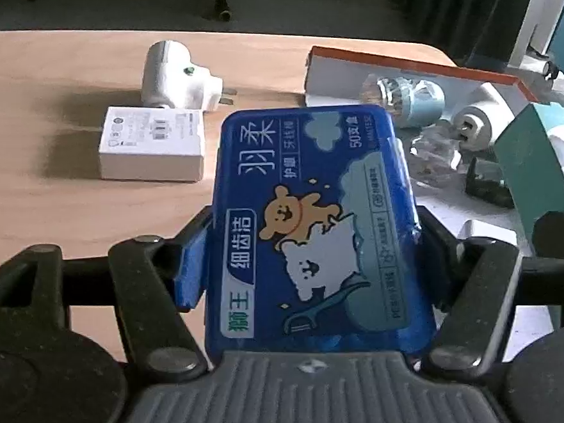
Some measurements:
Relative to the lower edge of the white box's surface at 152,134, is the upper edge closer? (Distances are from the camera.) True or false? False.
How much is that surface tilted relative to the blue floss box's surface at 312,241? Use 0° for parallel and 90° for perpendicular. 16 degrees.
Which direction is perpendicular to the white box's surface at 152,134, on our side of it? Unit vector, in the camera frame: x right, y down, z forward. [0.11, -0.66, -0.74]
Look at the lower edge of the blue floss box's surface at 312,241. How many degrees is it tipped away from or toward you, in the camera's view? Toward by 27 degrees.
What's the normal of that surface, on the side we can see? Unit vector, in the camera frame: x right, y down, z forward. [-0.08, -0.51, -0.86]
